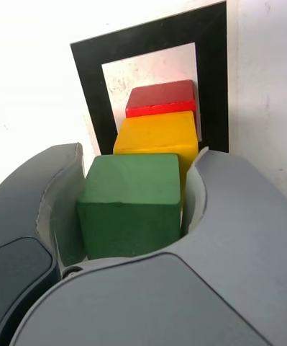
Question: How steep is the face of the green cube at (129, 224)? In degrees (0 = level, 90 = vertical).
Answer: 9 degrees

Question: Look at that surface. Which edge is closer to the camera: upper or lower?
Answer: Upper

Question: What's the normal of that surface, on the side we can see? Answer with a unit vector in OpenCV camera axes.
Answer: [-0.06, 0.42, -0.91]

